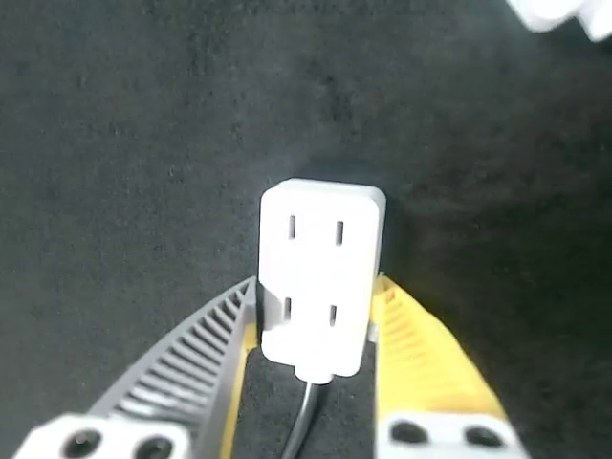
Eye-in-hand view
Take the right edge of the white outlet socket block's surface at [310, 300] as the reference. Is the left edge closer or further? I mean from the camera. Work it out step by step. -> Normal (right, down, forward): (-0.24, 0.25, -0.94)
Result: Further.
